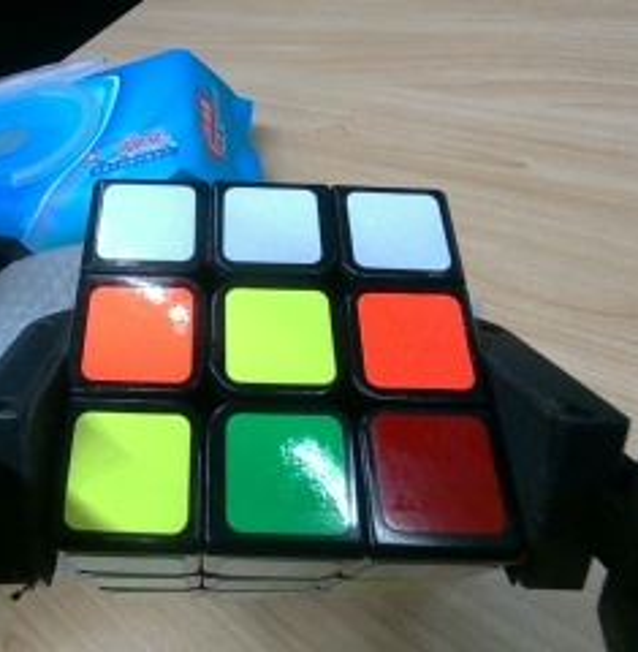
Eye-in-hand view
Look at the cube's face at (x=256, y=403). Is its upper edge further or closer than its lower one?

Further

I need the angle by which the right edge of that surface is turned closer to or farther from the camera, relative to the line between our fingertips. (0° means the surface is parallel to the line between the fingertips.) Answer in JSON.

{"direction": "none", "degrees": 0}

